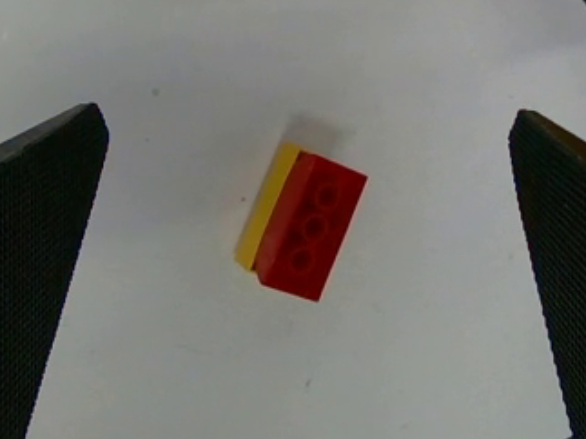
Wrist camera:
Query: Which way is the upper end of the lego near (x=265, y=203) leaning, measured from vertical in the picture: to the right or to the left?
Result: Right
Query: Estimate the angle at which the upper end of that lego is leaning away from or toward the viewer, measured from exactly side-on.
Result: Toward by 2 degrees
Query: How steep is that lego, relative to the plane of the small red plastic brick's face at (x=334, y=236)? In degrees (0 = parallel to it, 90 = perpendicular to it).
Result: 2 degrees
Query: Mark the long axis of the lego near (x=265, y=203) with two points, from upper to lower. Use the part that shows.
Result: (x=290, y=143) and (x=238, y=266)
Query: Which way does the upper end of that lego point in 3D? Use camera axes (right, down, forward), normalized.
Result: x=0.39, y=-0.92, z=-0.04
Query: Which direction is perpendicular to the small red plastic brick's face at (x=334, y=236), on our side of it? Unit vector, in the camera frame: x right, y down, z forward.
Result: x=0.38, y=0.16, z=-0.91
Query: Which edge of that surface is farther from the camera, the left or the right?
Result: Right
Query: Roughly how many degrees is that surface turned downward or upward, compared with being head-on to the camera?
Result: Down by 11 degrees
